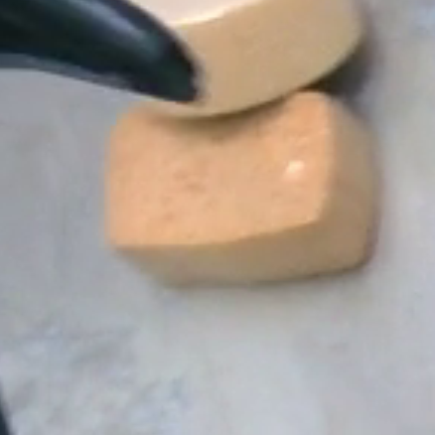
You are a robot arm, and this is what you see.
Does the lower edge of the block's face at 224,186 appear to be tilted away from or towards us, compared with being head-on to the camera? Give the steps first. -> Normal (right, down, forward): (-0.57, -0.47, -0.67)
Result: Towards us.
